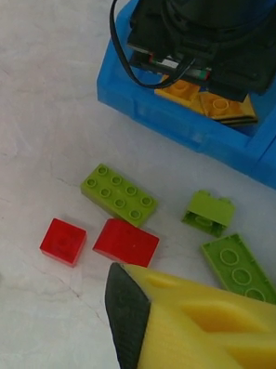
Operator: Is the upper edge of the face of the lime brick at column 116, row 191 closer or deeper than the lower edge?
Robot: Deeper
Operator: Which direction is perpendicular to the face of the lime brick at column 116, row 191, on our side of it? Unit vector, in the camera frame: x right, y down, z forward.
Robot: [0.05, -0.38, -0.92]
